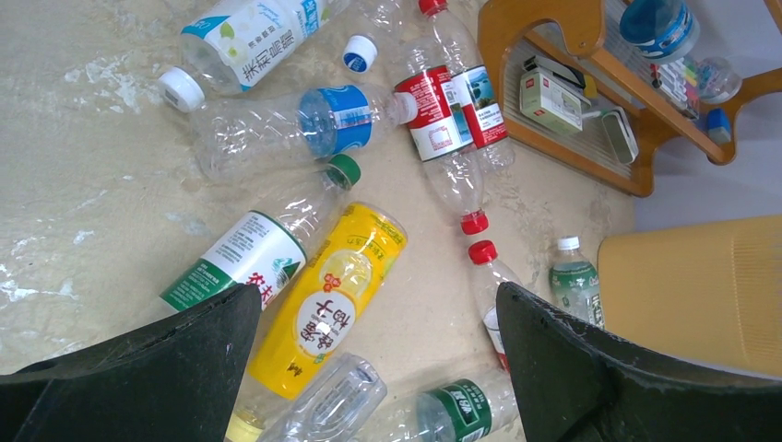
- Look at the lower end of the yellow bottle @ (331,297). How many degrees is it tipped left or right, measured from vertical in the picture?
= Left by 34 degrees.
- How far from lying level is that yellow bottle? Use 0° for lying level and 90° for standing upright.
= 7 degrees.
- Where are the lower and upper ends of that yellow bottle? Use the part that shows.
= (269,389) and (386,214)
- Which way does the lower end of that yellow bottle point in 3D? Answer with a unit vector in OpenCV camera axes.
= x=-0.52, y=0.79, z=-0.31
